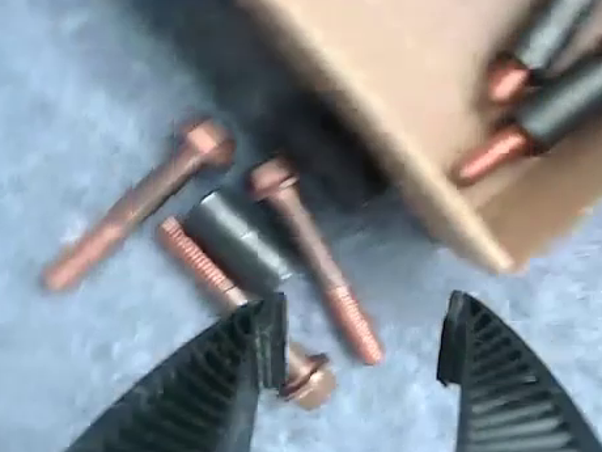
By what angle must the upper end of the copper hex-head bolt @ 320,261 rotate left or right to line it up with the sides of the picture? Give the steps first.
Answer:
Ends: upper 265,162; lower 377,363
Result: turn it right by 29 deg
